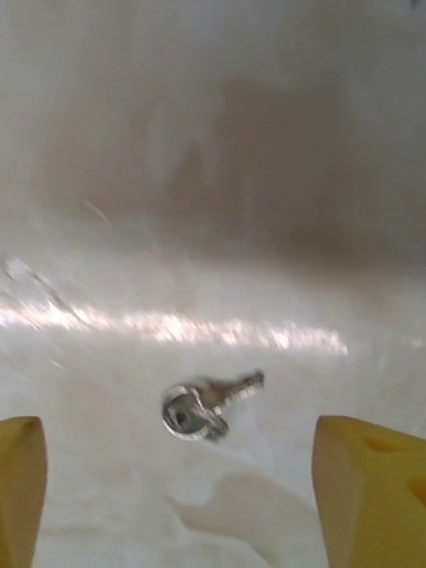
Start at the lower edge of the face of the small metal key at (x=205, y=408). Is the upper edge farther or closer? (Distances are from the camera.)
Closer
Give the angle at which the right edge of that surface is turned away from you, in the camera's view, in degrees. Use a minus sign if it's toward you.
-9
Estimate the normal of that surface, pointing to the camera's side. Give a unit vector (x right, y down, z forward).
(-0.12, 0.31, -0.94)
